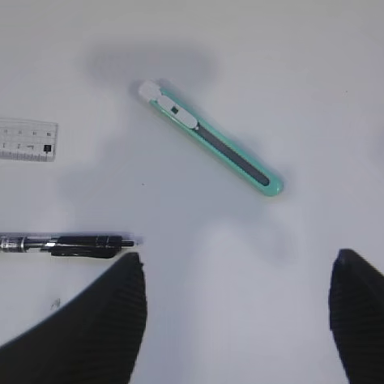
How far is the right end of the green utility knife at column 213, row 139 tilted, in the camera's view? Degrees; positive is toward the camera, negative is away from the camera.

7

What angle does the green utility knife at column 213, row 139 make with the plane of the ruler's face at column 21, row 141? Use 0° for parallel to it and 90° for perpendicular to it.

2 degrees

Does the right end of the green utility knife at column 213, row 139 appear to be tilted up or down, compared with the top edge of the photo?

down

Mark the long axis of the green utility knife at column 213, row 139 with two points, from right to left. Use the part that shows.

column 280, row 192 and column 142, row 83

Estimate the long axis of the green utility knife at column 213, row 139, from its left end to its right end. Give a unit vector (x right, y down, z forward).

x=0.78, y=0.62, z=-0.08

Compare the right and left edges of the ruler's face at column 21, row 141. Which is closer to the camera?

right

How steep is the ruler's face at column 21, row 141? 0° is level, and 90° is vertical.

1 degree

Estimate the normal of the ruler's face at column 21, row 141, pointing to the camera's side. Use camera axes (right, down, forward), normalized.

x=-0.08, y=-0.07, z=-0.99

